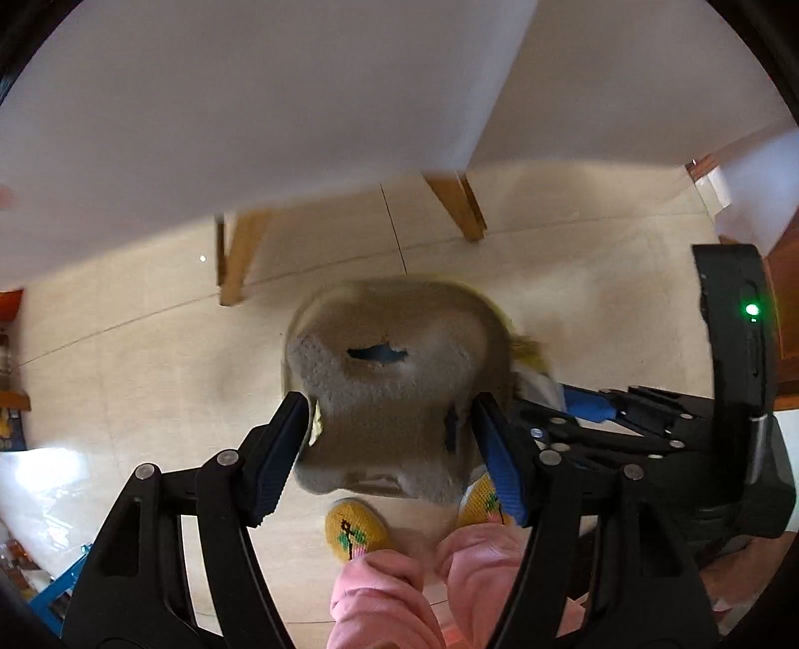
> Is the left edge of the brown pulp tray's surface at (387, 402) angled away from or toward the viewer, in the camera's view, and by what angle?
2 degrees away
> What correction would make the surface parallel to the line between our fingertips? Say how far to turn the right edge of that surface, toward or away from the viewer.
Turn it 2 degrees away from the viewer
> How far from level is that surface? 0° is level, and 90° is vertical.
10 degrees
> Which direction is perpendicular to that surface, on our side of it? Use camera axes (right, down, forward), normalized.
x=0.00, y=-0.02, z=-1.00
